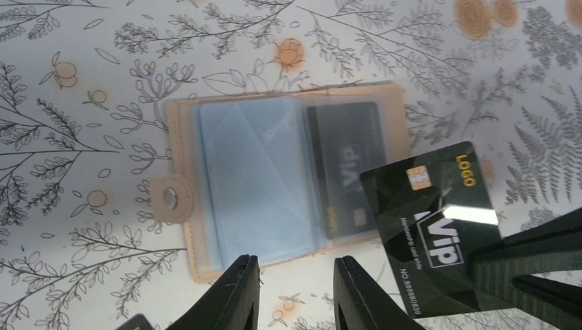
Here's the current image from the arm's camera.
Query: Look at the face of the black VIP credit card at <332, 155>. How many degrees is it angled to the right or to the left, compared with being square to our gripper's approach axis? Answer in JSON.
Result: {"direction": "right", "degrees": 26}
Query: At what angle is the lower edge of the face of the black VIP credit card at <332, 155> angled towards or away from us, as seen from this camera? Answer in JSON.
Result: {"direction": "towards", "degrees": 4}
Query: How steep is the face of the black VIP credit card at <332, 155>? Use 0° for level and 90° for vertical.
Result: 4 deg
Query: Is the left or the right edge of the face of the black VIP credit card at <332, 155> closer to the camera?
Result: Left
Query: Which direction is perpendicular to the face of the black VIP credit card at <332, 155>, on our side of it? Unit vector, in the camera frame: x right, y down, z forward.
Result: x=0.37, y=-0.04, z=-0.93
